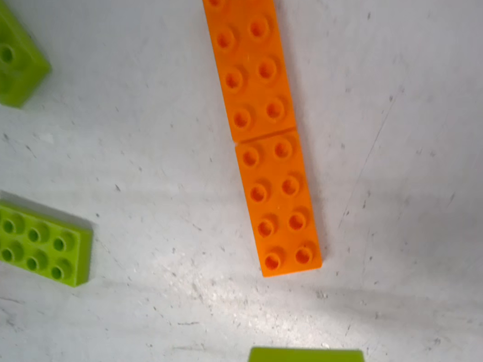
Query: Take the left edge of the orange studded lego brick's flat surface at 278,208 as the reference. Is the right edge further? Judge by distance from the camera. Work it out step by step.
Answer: Normal (right, down, forward): [-0.30, -0.03, -0.95]
Result: No
